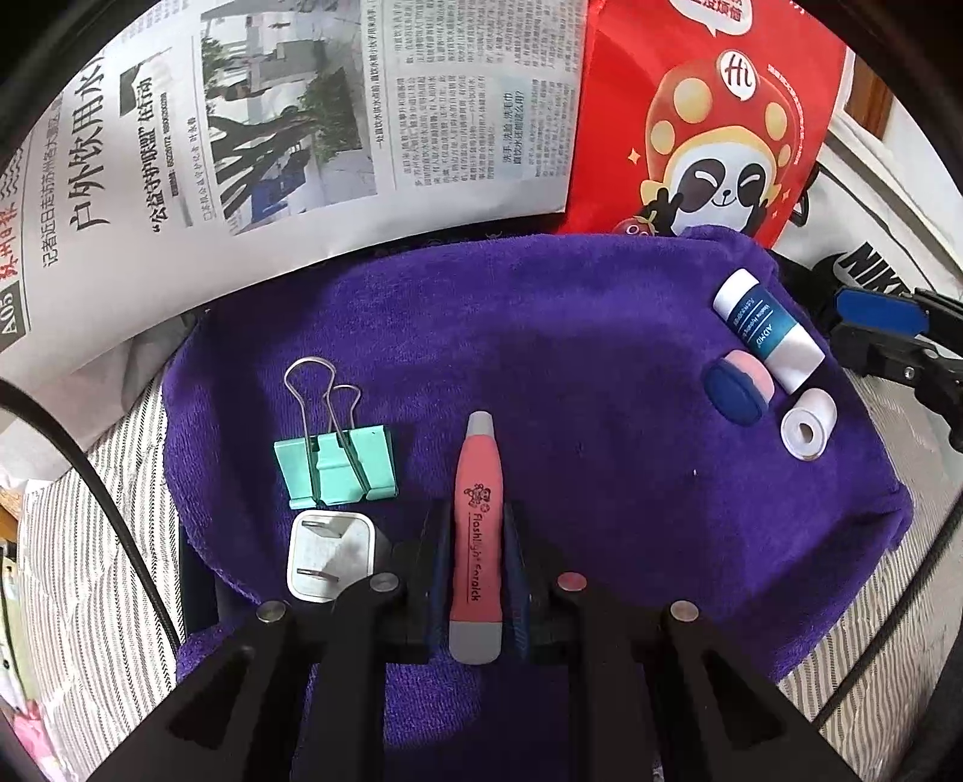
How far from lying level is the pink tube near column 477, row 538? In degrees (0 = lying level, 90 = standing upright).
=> 0 degrees
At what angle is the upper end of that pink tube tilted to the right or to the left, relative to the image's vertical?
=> to the right by 1 degree
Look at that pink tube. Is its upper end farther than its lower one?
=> yes
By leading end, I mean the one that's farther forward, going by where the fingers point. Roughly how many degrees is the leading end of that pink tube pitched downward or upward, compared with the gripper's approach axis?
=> upward by 45 degrees
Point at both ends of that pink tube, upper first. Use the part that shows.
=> column 479, row 411 and column 475, row 664
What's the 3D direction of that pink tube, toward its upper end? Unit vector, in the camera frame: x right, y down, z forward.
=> (0.01, -0.83, 0.55)
